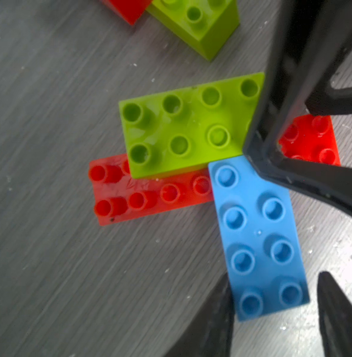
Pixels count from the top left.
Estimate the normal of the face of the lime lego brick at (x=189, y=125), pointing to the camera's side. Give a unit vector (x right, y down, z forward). x=-0.39, y=-0.01, z=-0.92
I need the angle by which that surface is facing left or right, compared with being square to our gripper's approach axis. 3° right
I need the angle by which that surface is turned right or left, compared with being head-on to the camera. 20° left
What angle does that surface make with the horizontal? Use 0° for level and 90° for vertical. 1°
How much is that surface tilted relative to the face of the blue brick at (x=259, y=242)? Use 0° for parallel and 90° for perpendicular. 4°
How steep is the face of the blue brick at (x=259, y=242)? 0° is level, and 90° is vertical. 3°
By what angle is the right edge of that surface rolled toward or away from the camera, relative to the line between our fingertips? 4° away
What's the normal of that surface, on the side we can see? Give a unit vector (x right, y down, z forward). x=-0.38, y=-0.07, z=-0.92
